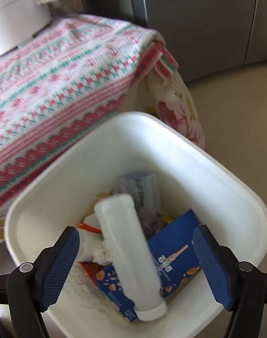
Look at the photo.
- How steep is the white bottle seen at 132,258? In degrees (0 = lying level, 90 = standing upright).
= 16°
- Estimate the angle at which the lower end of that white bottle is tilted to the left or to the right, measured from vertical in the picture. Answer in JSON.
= {"direction": "right", "degrees": 21}
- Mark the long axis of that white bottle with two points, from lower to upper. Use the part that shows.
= 157,319 and 110,196
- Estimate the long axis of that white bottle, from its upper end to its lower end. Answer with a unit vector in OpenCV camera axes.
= (0.33, 0.93, -0.19)
